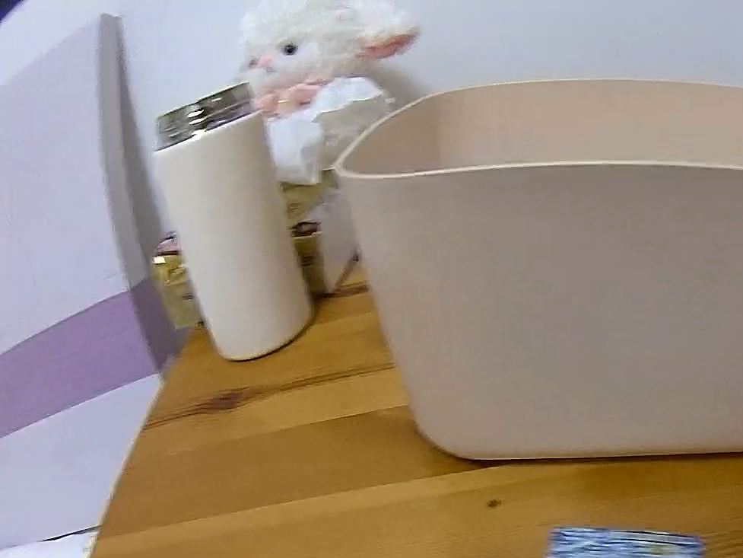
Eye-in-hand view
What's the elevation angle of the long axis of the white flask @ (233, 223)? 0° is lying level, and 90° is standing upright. 87°
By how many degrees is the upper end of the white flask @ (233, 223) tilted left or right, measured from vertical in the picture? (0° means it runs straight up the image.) 13° left
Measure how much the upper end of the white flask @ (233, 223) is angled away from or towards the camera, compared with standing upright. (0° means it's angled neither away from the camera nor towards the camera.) 2° towards
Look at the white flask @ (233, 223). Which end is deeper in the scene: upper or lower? lower
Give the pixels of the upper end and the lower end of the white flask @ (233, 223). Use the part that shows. (210, 94) and (268, 352)
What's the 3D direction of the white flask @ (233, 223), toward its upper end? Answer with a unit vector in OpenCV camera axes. [-0.18, -0.89, -0.42]
